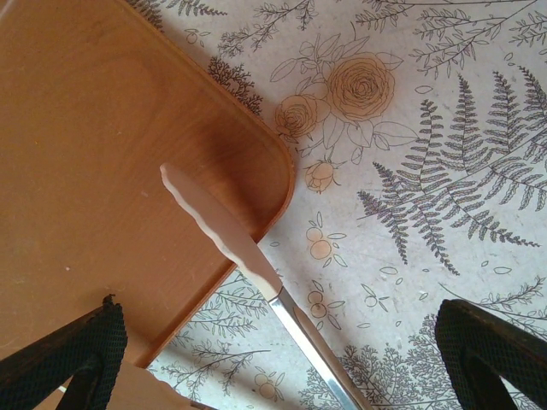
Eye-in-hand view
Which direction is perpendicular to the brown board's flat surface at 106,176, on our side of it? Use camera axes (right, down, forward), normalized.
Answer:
(-0.21, -0.02, -0.98)
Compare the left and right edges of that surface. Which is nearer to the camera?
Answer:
right
